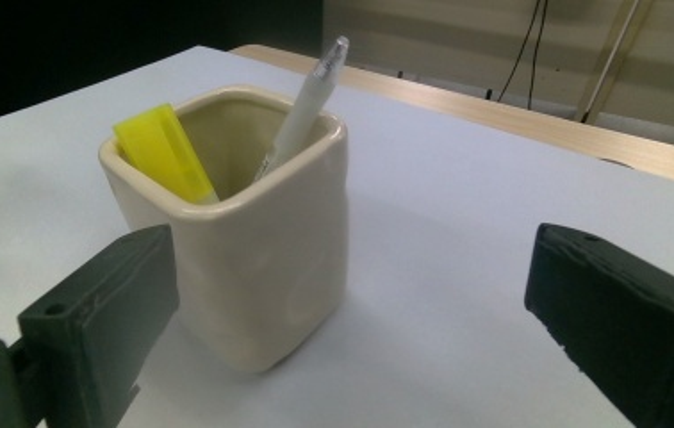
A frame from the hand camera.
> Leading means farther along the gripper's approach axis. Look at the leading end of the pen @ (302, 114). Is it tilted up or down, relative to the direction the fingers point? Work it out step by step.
Ends: lower (260, 184); upper (347, 39)
Axis, upper to lower (right, down, forward): [-0.52, 0.63, 0.58]
Fingers: [-0.05, -0.30, 0.95]
Result: Down
